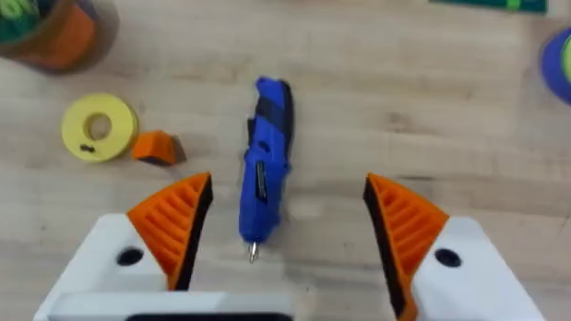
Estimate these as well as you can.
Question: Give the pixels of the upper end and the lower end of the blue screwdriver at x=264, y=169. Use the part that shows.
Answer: x=278, y=79 and x=250, y=262

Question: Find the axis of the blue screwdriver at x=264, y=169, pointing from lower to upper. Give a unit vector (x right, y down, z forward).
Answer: [0.14, -0.97, 0.18]

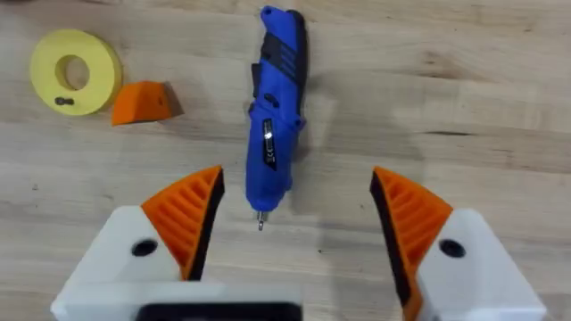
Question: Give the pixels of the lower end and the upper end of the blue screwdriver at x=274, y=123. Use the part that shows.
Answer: x=259, y=230 and x=290, y=9

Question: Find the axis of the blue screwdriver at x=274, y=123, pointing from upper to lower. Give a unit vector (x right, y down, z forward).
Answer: [-0.14, 0.98, 0.12]

